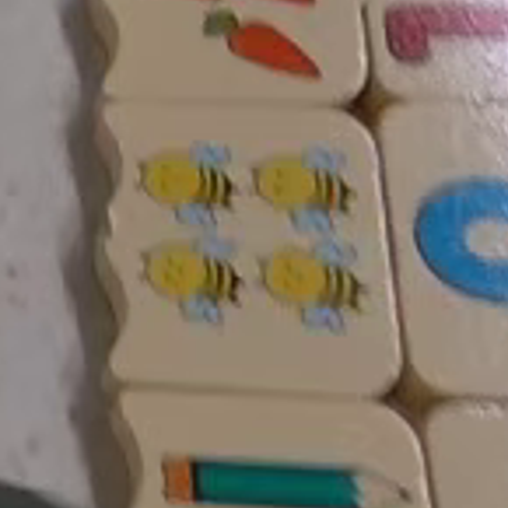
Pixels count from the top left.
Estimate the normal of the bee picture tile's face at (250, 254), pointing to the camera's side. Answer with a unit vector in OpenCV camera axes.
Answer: (0.27, -0.52, -0.81)
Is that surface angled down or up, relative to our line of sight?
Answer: Up.
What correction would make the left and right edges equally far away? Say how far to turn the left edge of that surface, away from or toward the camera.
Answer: Turn it 18 degrees away from the camera.
